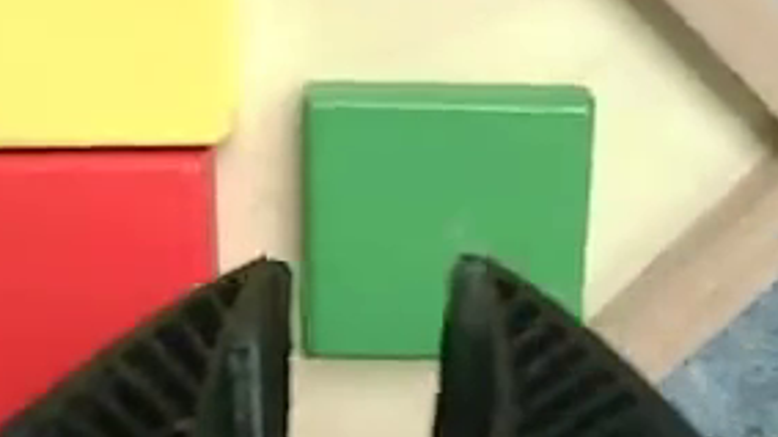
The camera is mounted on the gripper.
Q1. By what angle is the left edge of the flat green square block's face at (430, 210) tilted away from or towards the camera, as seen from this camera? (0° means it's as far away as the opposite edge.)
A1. 2° towards the camera

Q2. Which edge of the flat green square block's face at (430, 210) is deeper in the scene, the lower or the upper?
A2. The lower edge

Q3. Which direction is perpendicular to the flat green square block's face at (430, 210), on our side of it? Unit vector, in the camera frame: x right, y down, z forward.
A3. x=0.00, y=0.35, z=-0.94

